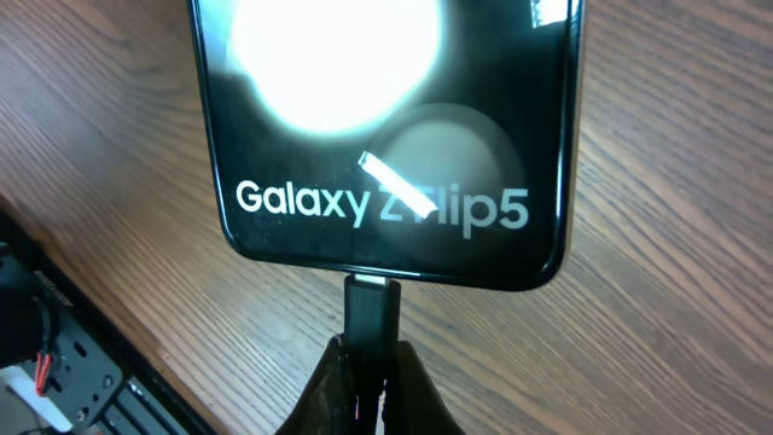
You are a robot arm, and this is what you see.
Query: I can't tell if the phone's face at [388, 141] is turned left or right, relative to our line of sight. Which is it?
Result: Left
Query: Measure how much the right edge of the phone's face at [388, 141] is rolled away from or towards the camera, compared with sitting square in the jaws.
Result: 16 degrees towards the camera
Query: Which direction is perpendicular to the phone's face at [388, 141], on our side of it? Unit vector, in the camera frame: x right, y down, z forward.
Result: (-0.28, 0.26, -0.93)
